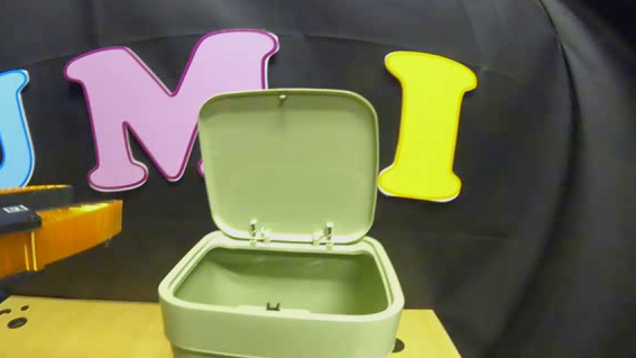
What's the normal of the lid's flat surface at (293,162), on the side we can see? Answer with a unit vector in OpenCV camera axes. x=-0.05, y=0.24, z=-0.97
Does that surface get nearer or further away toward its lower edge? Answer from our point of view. Further away
